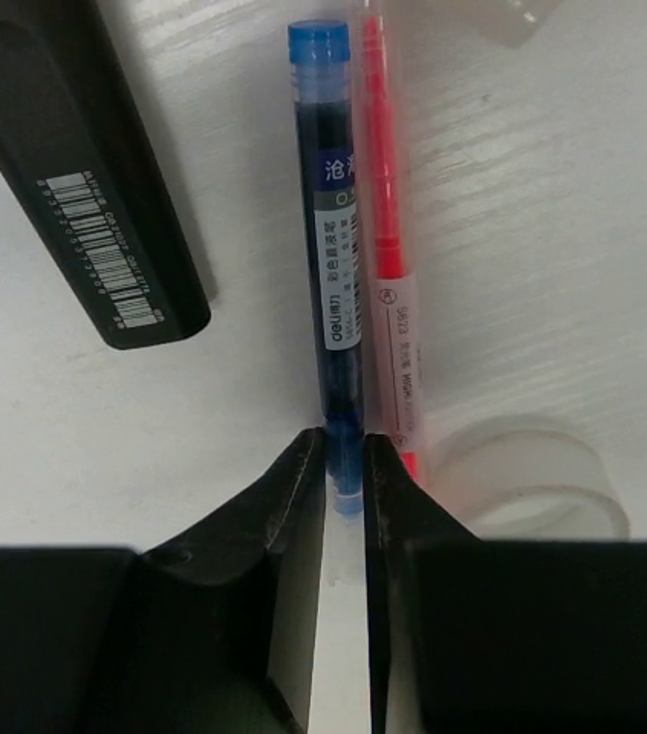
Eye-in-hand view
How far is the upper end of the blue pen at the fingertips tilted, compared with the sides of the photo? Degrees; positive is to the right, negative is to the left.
-3

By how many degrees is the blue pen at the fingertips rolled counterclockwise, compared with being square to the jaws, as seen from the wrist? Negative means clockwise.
1

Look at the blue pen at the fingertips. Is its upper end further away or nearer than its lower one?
nearer

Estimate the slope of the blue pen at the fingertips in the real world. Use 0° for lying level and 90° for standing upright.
1 deg

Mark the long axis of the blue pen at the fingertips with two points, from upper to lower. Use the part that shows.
(319, 20) and (349, 514)

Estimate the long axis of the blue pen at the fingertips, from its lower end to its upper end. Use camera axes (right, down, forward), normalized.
[-0.07, -0.81, -0.58]

